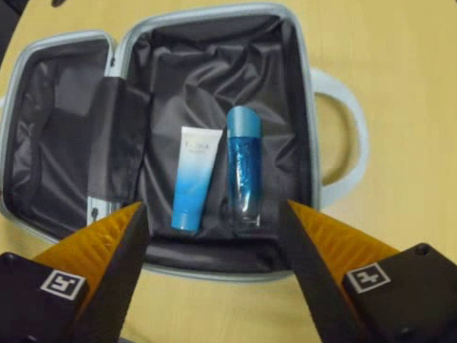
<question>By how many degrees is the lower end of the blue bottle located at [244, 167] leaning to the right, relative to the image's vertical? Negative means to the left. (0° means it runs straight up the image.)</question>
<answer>1</answer>
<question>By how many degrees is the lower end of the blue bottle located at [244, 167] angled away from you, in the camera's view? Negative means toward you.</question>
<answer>6</answer>
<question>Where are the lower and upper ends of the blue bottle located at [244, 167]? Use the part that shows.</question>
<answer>[244, 226] and [242, 106]</answer>
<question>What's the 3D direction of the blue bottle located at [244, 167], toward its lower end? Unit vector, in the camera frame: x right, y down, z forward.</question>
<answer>(0.02, 0.99, 0.11)</answer>
